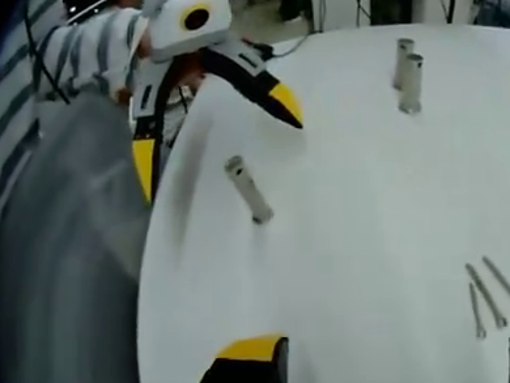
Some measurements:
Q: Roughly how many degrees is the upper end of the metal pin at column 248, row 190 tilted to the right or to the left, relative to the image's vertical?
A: 31 degrees to the left
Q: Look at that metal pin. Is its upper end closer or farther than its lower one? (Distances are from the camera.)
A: Closer
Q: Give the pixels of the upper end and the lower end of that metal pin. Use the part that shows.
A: column 230, row 159 and column 267, row 220
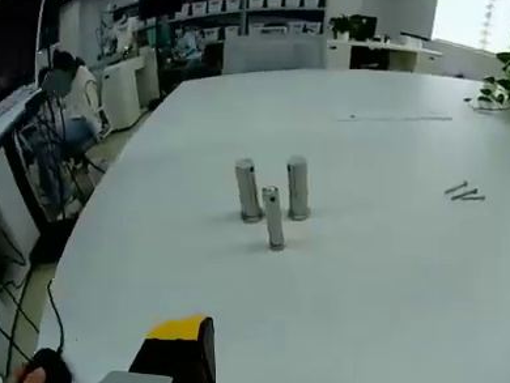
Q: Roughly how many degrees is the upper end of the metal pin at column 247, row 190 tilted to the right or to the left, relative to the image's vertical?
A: 8 degrees to the left
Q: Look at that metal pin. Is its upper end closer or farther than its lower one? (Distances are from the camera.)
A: Closer
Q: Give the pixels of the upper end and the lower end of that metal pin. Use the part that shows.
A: column 243, row 158 and column 252, row 222
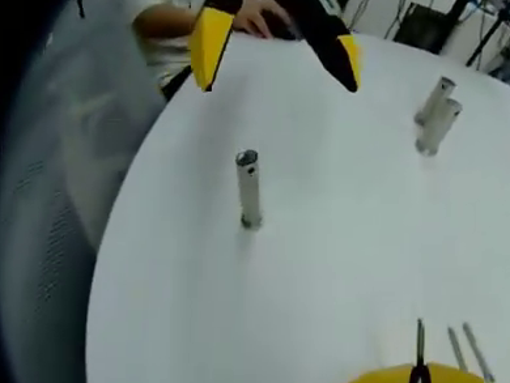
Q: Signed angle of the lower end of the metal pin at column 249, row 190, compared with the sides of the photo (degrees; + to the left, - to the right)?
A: -5
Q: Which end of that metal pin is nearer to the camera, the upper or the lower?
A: The upper end
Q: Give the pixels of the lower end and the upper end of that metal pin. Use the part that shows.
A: column 253, row 229 and column 246, row 150
